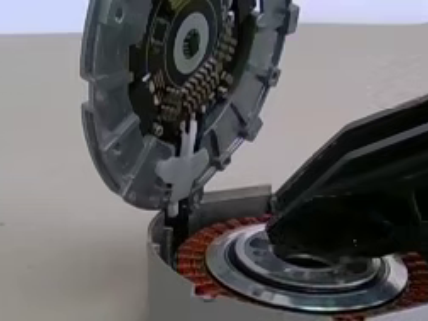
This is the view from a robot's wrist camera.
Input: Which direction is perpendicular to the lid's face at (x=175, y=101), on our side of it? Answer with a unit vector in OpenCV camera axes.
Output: [0.72, 0.28, -0.64]
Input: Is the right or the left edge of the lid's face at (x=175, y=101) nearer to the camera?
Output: The left edge.
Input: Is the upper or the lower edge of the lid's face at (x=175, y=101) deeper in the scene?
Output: The lower edge.
